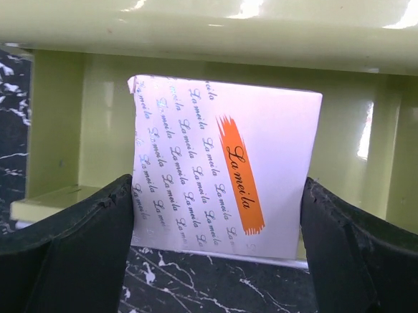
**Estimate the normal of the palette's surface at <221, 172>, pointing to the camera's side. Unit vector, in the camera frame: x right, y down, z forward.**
[-0.02, 0.29, -0.96]

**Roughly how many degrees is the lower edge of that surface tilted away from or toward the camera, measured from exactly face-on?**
Away by 20 deg

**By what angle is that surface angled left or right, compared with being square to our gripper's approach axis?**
Right by 2 deg

